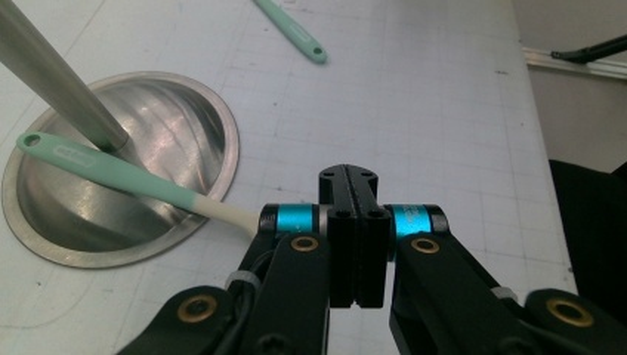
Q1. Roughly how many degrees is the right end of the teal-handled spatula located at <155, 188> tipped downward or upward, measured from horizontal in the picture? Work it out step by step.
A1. Ends: right <258, 224>; left <18, 139>
Result: 20 degrees down

